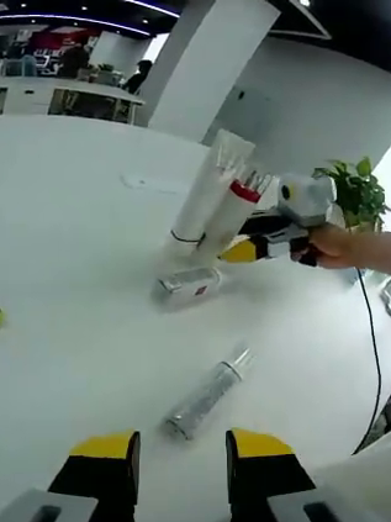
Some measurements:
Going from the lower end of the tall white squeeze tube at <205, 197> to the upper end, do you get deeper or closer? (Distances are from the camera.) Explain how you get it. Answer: Ends: upper <238, 136>; lower <174, 259>
Axis, lower to upper (right, down, forward): [0.42, -0.74, -0.52]
Result: closer
